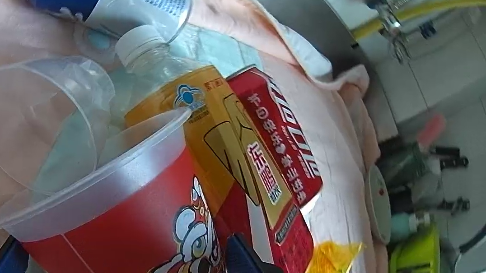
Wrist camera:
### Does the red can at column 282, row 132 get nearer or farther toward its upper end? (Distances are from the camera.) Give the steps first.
Ends: upper column 243, row 66; lower column 313, row 202
Axis, lower to upper (right, down, forward): [-0.49, -0.86, -0.10]
Result: nearer

